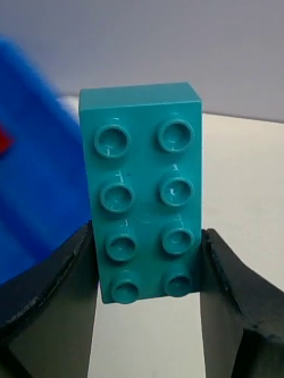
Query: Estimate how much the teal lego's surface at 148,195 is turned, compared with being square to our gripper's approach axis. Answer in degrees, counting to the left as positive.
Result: -10
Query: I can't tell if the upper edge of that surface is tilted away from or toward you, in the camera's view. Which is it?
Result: toward me
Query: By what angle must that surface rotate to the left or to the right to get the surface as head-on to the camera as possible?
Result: turn it 7° to the left
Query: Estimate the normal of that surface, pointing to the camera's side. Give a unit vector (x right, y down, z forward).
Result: [0.10, 0.44, -0.89]
